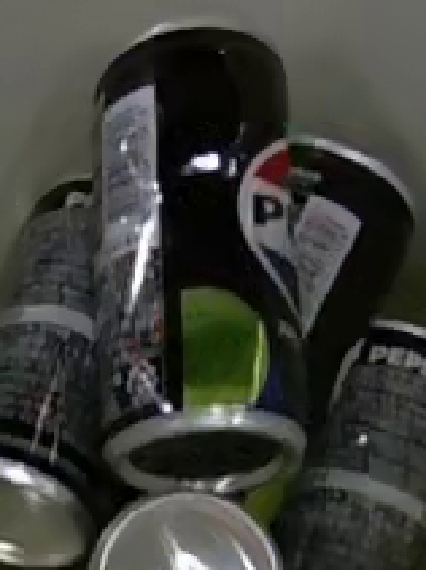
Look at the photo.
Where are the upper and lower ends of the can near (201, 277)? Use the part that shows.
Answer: (196, 24) and (206, 494)
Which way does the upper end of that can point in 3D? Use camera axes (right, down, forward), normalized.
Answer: x=-0.05, y=-0.90, z=0.43
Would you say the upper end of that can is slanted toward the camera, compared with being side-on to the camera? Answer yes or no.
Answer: No.
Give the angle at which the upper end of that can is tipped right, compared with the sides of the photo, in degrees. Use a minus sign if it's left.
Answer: -1
